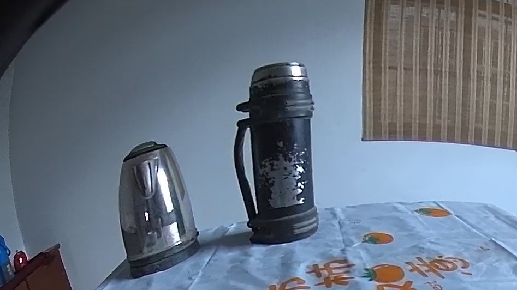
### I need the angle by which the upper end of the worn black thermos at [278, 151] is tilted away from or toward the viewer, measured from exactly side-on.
2 degrees toward

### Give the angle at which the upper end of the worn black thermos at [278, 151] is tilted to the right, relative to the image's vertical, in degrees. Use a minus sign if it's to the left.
1

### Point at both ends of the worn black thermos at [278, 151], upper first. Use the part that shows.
[283, 61] and [281, 243]

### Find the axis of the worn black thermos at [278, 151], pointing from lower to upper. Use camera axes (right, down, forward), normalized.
(-0.06, -1.00, 0.00)

